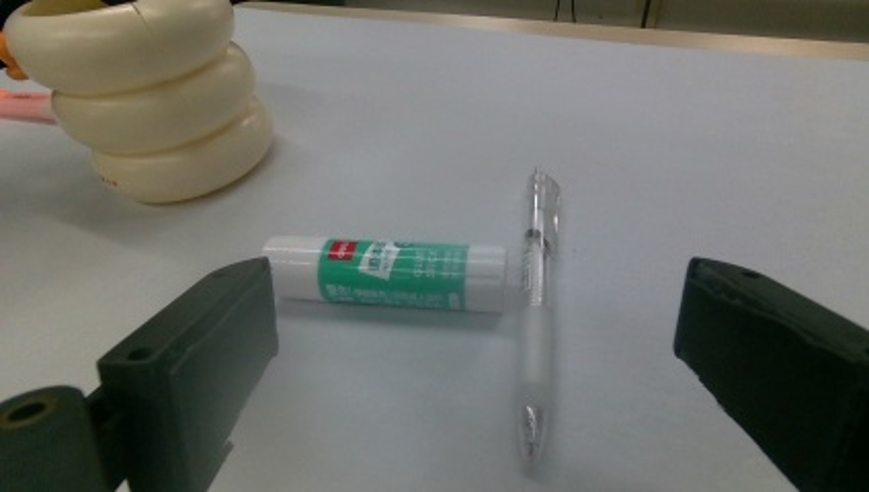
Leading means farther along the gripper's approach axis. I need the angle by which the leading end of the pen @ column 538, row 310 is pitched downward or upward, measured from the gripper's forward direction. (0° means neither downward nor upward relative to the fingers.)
27° up
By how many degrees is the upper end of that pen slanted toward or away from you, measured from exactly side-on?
44° away
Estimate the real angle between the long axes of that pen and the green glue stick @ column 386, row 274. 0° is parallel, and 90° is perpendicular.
89°
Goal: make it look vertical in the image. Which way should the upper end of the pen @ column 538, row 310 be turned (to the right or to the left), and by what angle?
Turn it 3° left
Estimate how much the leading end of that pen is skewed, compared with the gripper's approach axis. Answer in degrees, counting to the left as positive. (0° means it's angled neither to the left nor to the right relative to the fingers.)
-13
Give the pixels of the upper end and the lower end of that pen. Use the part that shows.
column 544, row 169 and column 530, row 462
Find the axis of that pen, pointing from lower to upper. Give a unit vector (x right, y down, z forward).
[0.20, -0.68, 0.71]
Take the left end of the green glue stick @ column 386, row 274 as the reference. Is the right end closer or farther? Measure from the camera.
Closer
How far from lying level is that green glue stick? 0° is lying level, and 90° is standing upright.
1°
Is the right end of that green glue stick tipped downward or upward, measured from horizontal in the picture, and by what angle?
5° down
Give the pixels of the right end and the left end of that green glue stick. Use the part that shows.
column 504, row 285 and column 262, row 262
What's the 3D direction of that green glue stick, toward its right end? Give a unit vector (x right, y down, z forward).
[0.98, 0.08, -0.19]
